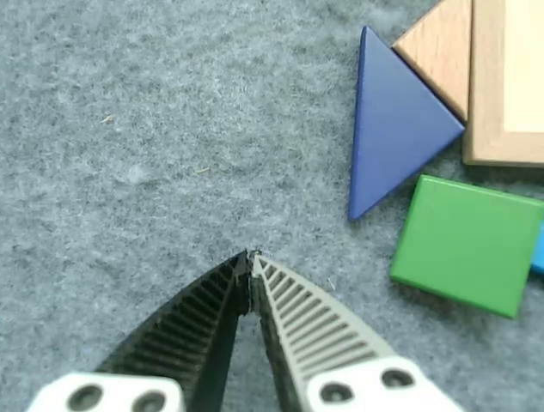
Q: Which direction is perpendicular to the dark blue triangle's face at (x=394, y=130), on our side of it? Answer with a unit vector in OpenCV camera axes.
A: [-0.10, -0.07, -0.99]
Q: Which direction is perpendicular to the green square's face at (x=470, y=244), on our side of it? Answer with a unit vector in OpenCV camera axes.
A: [-0.34, -0.19, -0.92]
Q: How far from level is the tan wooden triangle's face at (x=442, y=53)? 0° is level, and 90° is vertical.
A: 1°
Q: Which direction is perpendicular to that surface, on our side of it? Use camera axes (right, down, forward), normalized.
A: [-0.08, -0.07, -0.99]
